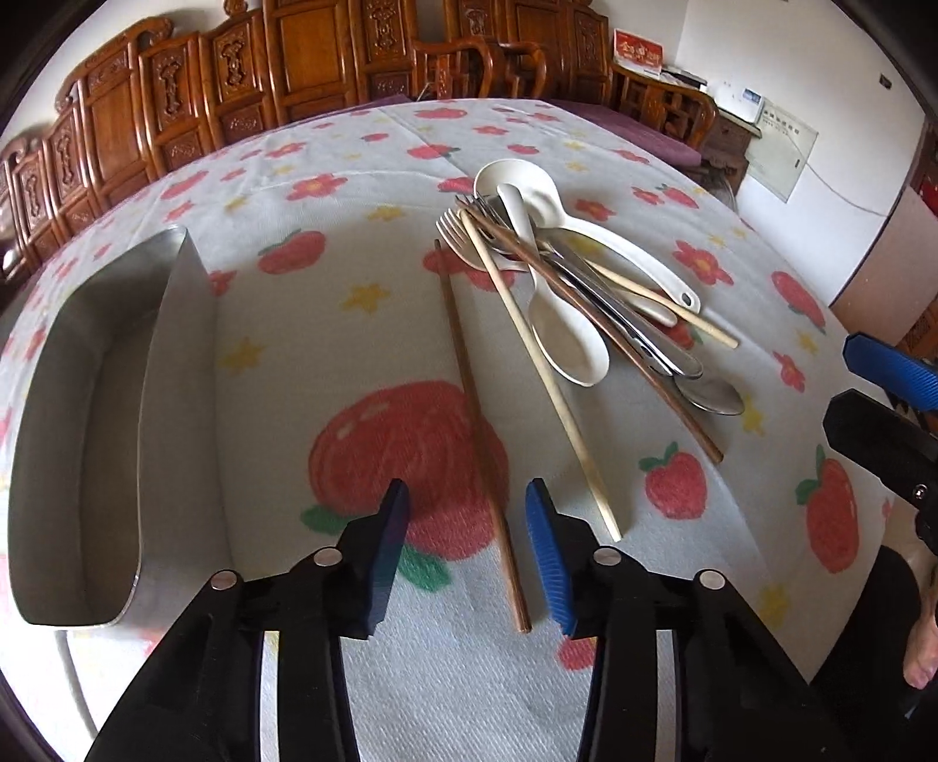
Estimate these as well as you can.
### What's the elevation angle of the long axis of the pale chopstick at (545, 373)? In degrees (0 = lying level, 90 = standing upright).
6 deg.

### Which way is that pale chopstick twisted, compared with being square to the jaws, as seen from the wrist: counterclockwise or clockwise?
CCW.

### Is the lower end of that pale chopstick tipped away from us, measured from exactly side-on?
No.

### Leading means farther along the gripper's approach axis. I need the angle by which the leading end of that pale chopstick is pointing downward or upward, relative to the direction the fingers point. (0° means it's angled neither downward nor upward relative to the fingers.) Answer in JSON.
{"direction": "up", "degrees": 50}

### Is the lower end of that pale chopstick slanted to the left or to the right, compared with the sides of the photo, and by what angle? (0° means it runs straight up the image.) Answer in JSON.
{"direction": "right", "degrees": 26}

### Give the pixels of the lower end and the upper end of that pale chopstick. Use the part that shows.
(618, 540) and (459, 211)

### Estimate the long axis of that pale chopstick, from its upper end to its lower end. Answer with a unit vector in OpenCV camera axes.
x=0.32, y=0.84, z=-0.43

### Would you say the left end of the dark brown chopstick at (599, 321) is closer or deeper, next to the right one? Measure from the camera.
Deeper.

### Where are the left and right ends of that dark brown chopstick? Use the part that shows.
(457, 200) and (721, 461)

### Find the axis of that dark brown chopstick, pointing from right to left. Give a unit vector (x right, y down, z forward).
x=-0.59, y=-0.72, z=0.37

